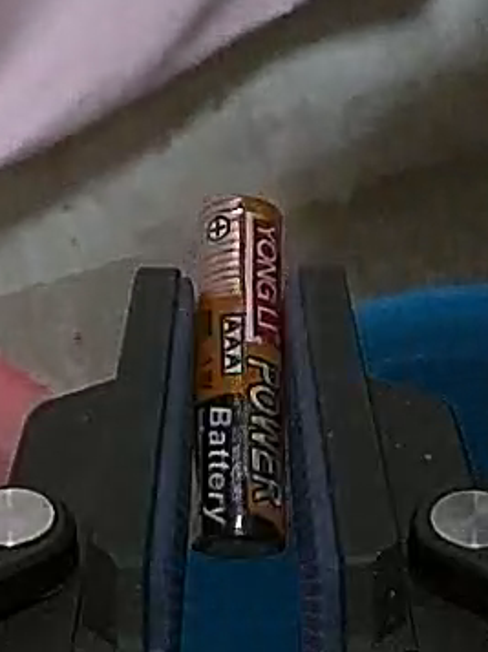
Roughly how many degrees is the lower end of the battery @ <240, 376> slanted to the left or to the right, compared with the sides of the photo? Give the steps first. Ends: lower <239, 554>; upper <240, 197>
Result: 0°
